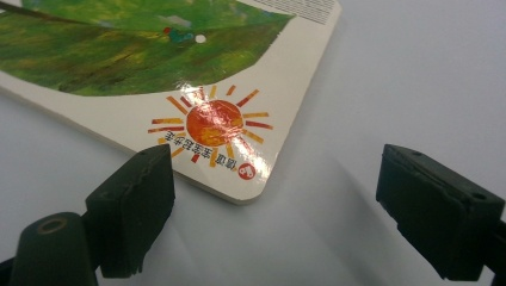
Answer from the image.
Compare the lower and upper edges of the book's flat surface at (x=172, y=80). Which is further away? the upper edge
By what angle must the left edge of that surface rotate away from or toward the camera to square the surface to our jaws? turn it 4° away from the camera
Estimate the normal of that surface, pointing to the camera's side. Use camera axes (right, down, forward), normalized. (0.07, -0.41, -0.91)
